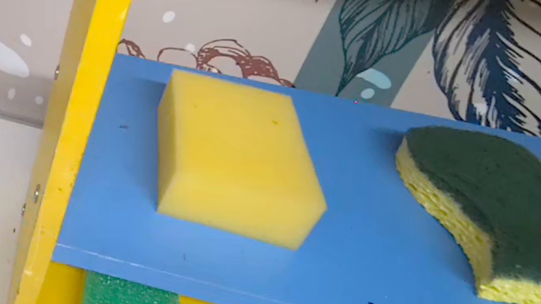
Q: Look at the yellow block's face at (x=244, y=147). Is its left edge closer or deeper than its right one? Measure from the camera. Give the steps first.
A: Normal (right, down, forward): x=0.39, y=-0.76, z=-0.52
Result: Closer
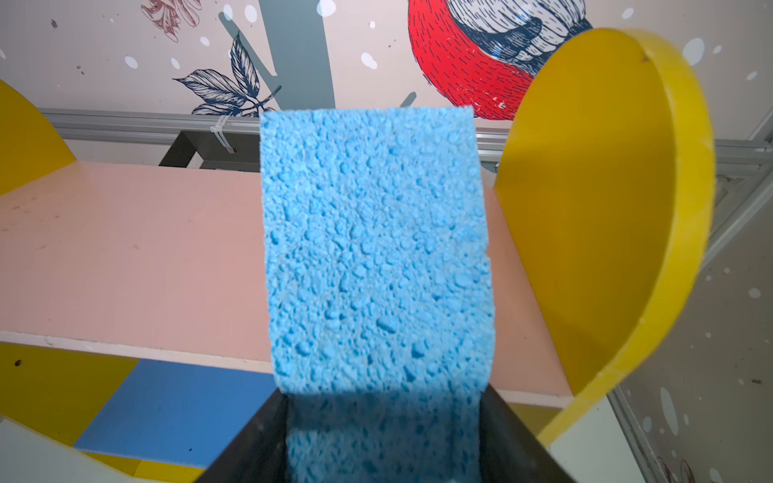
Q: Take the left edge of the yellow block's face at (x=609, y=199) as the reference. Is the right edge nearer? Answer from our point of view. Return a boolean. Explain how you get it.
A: Normal (right, down, forward): x=-0.99, y=-0.08, z=0.08
Result: True
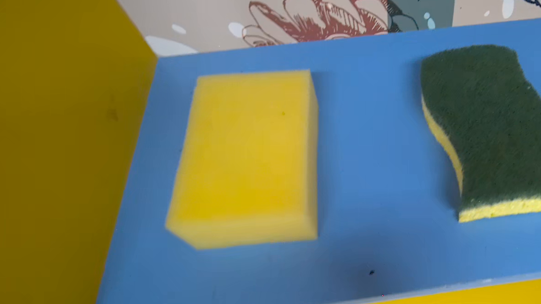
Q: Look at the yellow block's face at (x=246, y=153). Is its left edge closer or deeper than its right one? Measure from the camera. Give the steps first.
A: Normal (right, down, forward): x=-0.30, y=-0.59, z=-0.75
Result: Deeper
